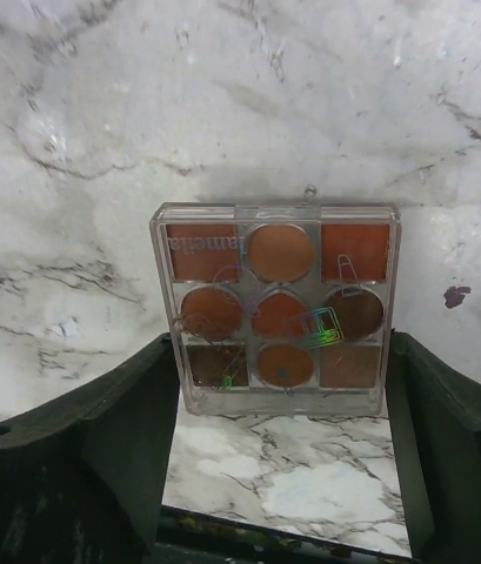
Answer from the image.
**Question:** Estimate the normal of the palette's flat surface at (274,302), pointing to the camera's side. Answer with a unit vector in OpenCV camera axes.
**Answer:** x=-0.10, y=0.41, z=-0.91

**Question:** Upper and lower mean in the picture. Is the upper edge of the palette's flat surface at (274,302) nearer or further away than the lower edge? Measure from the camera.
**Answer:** nearer

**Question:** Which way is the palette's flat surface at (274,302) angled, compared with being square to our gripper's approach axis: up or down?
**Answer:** up

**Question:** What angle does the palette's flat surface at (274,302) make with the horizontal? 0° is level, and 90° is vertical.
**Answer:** 5 deg

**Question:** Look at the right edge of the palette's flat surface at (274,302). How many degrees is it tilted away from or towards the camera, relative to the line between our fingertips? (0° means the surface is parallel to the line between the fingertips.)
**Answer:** away from the camera by 2 deg

